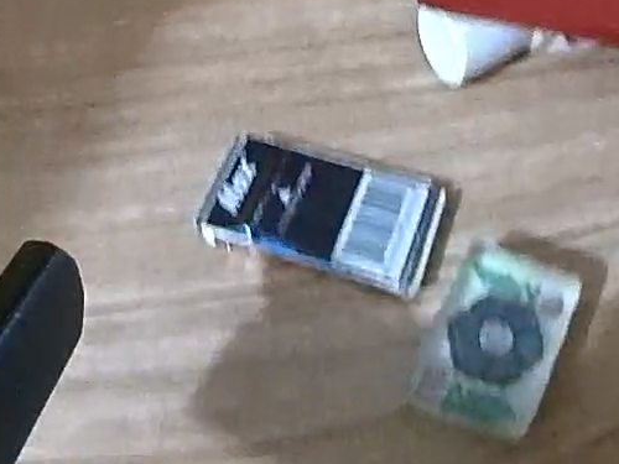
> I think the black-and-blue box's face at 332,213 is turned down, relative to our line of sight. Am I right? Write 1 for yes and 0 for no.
0
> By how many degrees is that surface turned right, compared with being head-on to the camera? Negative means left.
-2
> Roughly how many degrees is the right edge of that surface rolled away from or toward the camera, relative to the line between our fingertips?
0 deg
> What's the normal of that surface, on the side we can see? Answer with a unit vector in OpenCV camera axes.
(-0.06, -0.46, -0.89)
